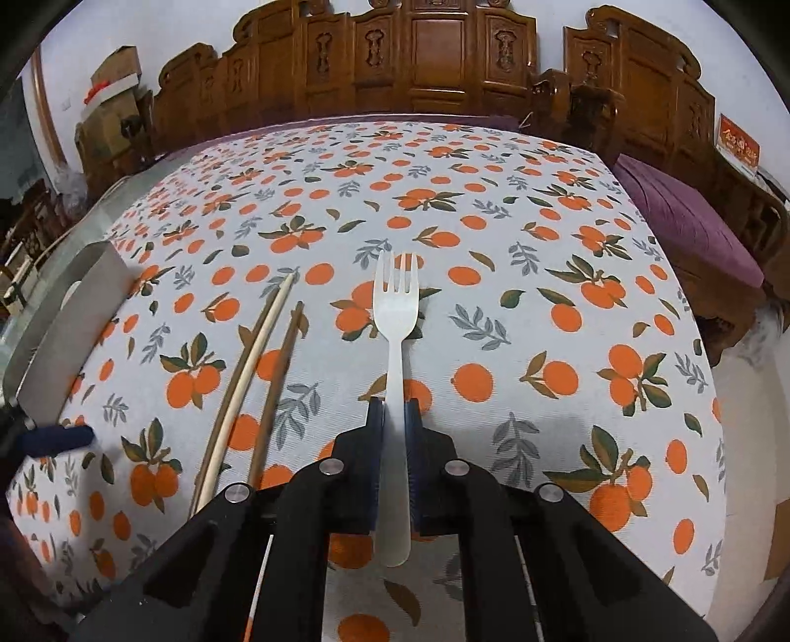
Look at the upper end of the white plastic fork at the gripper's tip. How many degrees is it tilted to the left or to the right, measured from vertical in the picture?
1 degree right
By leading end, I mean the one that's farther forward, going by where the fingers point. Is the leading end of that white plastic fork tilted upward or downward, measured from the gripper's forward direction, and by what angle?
39 degrees up
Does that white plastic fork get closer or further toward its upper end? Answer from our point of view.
further
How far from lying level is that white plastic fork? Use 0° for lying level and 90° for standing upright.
1 degree
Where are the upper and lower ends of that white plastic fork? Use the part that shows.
(397, 252) and (392, 566)
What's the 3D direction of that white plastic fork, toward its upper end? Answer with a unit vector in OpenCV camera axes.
x=0.02, y=-0.79, z=0.62
